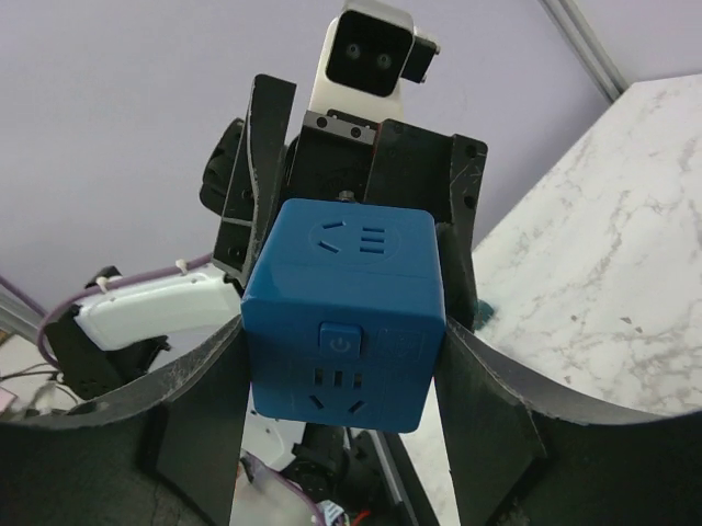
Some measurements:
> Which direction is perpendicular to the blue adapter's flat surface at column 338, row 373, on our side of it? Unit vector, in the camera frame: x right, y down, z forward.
[-0.10, 0.51, -0.85]
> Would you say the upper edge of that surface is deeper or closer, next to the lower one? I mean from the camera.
closer
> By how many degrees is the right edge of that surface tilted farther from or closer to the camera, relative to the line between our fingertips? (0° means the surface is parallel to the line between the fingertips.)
closer to the camera by 6 degrees
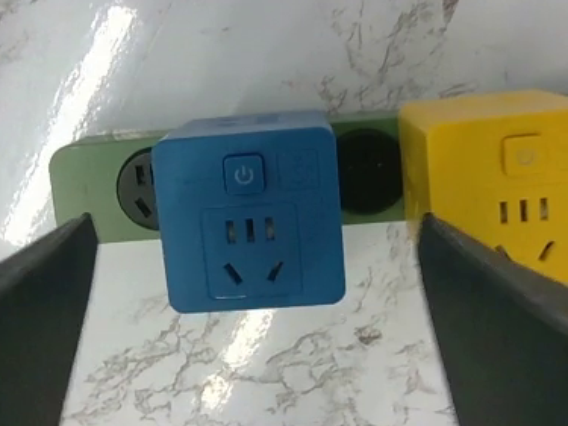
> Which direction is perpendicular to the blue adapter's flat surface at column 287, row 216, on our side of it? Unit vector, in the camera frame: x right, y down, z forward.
[-0.01, 0.25, -0.97]
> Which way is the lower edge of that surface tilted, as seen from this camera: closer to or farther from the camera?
farther from the camera
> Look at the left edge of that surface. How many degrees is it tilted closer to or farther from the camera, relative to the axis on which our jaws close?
farther from the camera by 3 degrees
